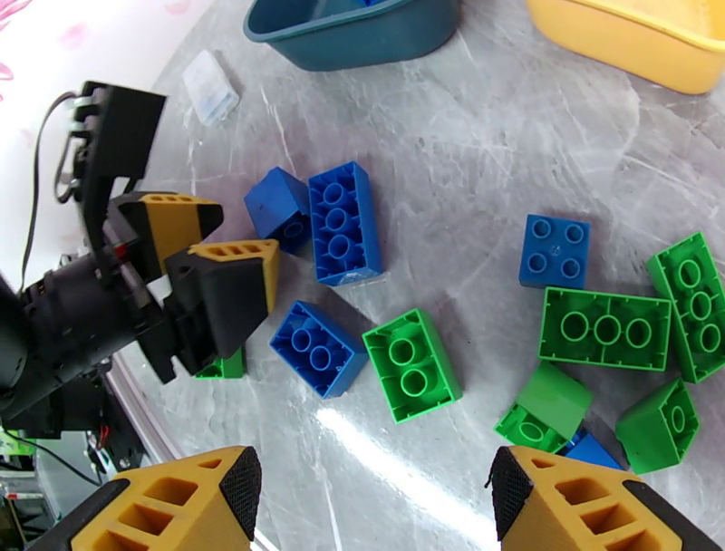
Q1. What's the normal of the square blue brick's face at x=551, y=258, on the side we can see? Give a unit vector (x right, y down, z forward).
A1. (-0.47, -0.19, -0.86)

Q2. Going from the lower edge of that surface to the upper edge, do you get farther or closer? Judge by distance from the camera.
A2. farther

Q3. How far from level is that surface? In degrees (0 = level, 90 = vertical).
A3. 1°

